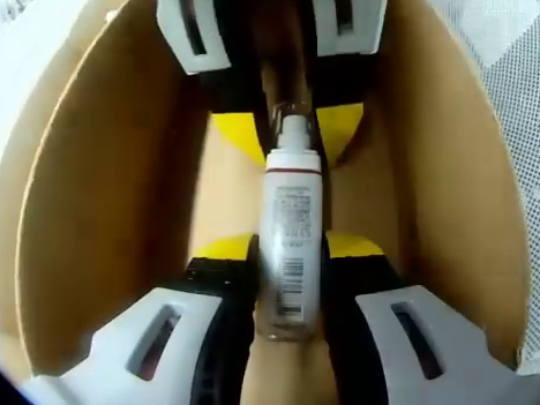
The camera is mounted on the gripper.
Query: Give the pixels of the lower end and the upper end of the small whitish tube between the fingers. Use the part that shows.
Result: (288,339) and (293,115)
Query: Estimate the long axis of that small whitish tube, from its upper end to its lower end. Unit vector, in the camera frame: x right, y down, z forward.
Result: x=-0.06, y=0.95, z=-0.31
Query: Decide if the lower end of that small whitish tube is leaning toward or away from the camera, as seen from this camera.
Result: toward the camera
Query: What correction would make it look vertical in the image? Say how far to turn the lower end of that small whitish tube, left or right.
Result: turn it right by 1 deg
